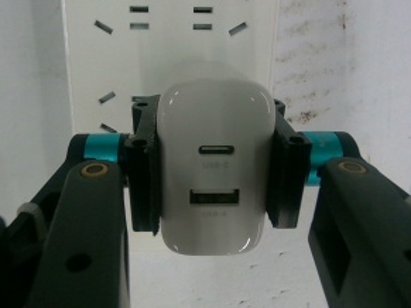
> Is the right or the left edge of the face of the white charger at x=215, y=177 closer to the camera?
left
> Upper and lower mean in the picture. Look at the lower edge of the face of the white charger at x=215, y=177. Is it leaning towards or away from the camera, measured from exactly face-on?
away
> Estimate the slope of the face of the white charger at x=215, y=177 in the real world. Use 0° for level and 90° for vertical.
2 deg
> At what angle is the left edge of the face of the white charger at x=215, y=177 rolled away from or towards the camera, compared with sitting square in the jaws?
3 deg towards
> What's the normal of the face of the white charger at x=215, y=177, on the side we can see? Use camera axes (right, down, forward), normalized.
[0.13, 0.31, -0.94]
